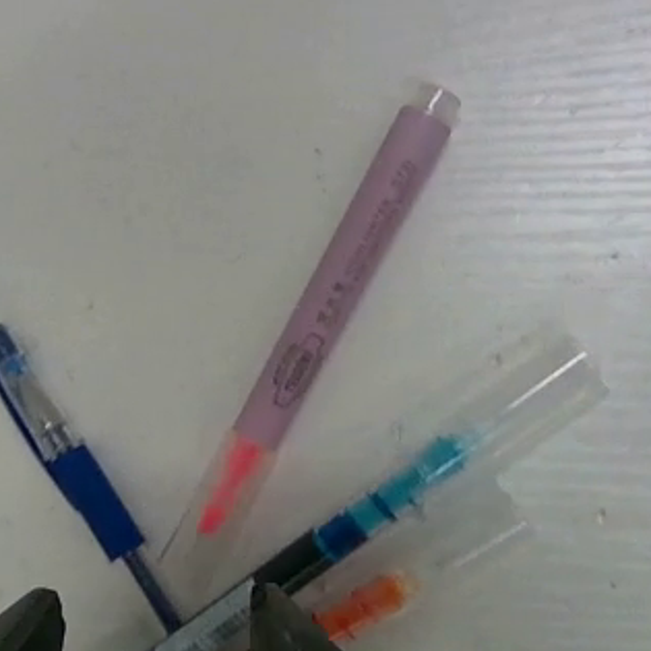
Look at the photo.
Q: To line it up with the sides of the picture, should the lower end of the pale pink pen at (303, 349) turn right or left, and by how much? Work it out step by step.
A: Ends: lower (181, 578); upper (442, 88)
Result: turn it right by 28°
